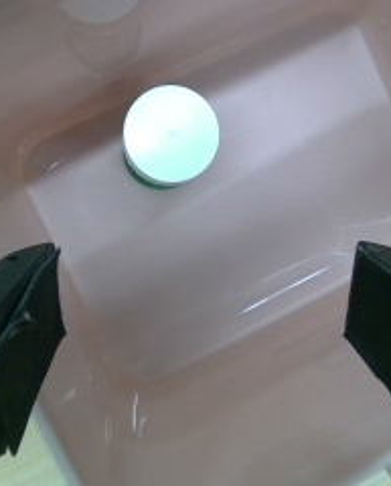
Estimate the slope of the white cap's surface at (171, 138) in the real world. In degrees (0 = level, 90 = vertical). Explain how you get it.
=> Normal (right, down, forward): (0.18, 0.02, -0.98)
Up: (0.19, 0.06, -0.98)
Result: 2°.
